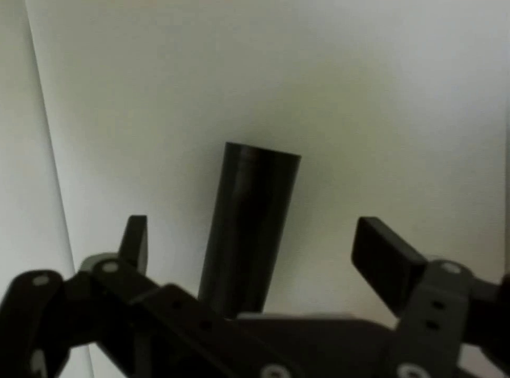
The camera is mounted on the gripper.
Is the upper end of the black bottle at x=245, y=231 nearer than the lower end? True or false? True
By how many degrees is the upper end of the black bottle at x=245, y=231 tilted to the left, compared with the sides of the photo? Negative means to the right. -11
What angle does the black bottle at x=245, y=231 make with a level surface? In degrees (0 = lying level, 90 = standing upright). 5°
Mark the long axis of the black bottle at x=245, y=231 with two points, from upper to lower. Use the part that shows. x=260, y=147 and x=229, y=317
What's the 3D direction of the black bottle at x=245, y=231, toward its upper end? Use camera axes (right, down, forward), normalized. x=0.18, y=-0.97, z=-0.18
